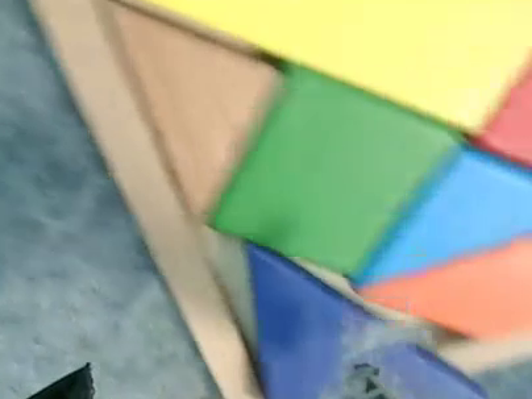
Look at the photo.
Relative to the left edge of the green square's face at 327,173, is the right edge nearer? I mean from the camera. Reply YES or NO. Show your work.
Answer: Normal (right, down, forward): (0.15, 0.38, -0.91)
Result: NO
